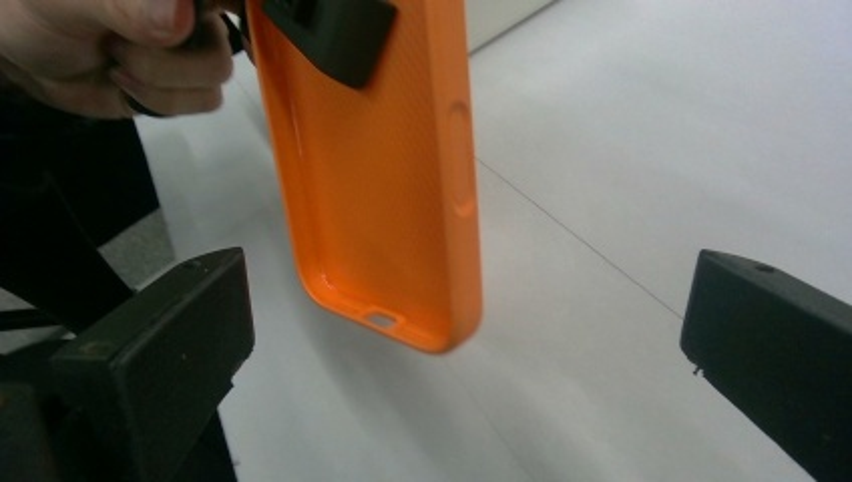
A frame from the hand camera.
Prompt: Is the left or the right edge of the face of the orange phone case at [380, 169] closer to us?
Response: The right edge

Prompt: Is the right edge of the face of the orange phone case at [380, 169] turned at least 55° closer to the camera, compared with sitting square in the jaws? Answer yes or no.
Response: No

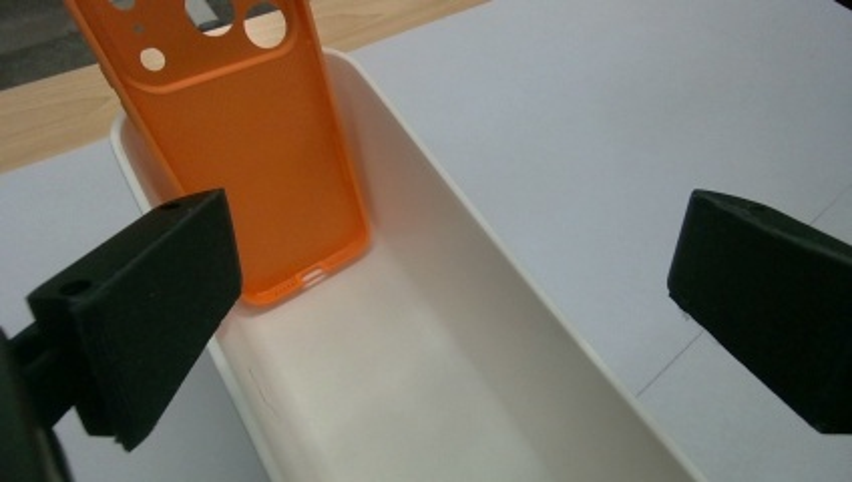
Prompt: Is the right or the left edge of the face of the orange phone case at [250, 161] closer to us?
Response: The left edge

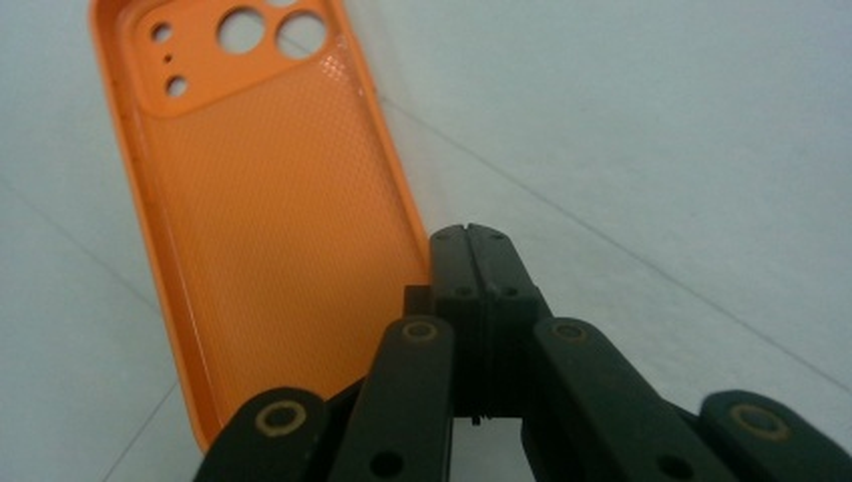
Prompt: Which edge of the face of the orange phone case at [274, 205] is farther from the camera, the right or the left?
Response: The left edge

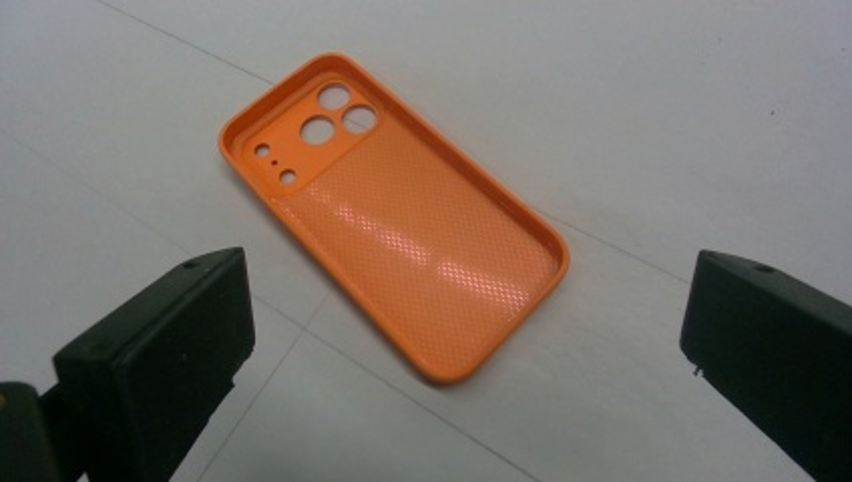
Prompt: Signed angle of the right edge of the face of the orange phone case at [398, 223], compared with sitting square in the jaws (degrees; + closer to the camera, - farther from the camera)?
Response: 4

